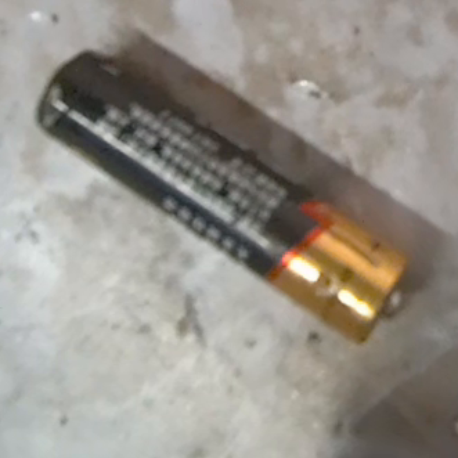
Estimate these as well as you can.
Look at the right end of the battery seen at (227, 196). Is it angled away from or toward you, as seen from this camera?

Toward.

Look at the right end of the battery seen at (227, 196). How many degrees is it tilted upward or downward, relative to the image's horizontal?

Down by 35 degrees.

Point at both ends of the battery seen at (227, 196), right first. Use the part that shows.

(391, 309) and (53, 75)

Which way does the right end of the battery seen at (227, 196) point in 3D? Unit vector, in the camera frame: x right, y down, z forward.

x=0.81, y=0.56, z=-0.20

